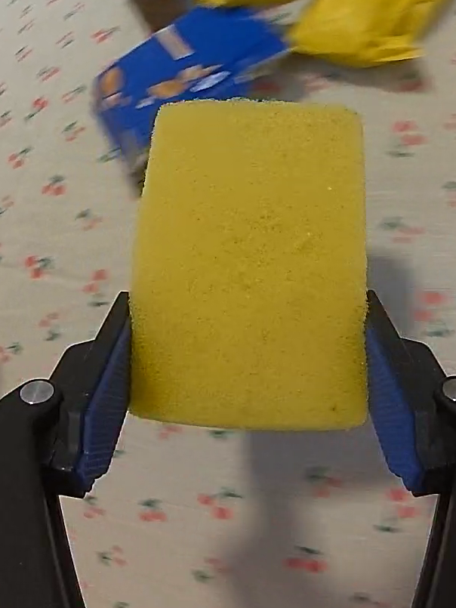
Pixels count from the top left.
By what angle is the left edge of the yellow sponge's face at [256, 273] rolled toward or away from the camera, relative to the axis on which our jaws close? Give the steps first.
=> Normal (right, down, forward): x=-0.10, y=-0.11, z=-0.99
Line between the fingertips: x=1.00, y=0.01, z=-0.04
Result: away by 3°
